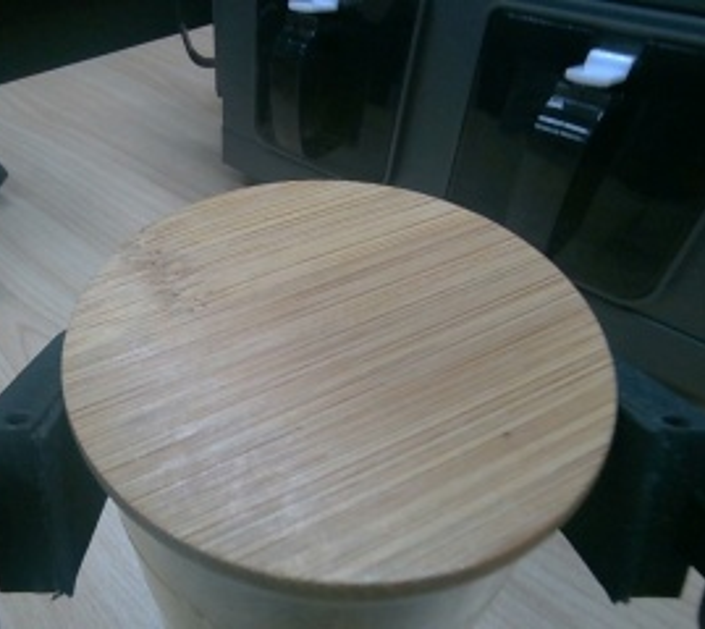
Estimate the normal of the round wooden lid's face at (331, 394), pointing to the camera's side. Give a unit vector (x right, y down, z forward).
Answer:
x=0.11, y=-0.72, z=-0.69
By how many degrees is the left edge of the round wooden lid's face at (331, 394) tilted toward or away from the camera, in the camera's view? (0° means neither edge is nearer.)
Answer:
6° toward the camera.
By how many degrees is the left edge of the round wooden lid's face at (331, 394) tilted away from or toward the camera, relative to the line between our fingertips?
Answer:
0°.
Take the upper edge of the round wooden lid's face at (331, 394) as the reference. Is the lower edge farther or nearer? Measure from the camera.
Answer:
Nearer.
